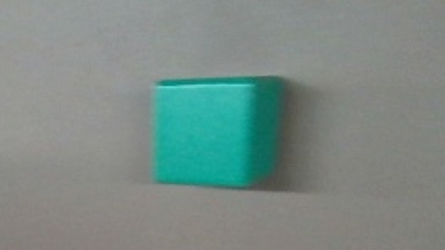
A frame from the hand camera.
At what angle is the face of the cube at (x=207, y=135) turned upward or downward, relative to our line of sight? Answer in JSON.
{"direction": "down", "degrees": 4}
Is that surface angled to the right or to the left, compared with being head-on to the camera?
Left.
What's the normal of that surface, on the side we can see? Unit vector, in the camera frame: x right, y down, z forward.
x=-0.31, y=0.06, z=-0.95
